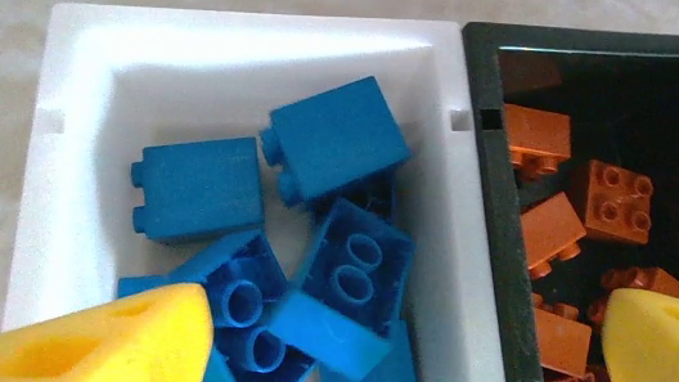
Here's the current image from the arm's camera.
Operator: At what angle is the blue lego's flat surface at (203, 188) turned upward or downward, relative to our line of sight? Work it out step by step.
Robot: Normal (right, down, forward): [0.12, -0.19, -0.98]
Result: 11° upward
